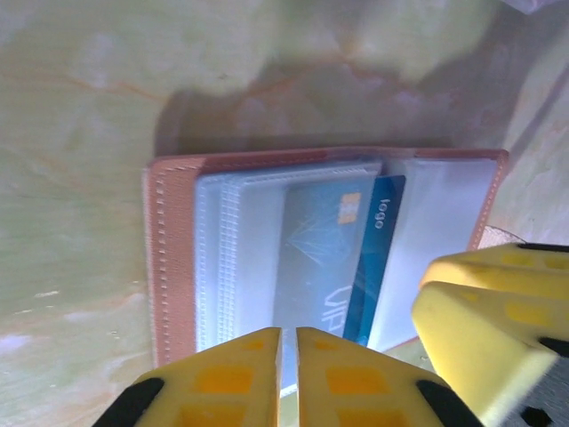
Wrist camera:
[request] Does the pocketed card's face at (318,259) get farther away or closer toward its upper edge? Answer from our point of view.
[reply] closer
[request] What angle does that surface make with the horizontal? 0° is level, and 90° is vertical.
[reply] 2°
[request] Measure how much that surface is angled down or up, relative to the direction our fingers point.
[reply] 3° up
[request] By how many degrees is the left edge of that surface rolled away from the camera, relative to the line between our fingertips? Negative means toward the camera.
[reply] -31
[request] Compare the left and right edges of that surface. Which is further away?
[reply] the right edge
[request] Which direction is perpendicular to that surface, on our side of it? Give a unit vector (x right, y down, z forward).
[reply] (0.50, 0.38, -0.78)
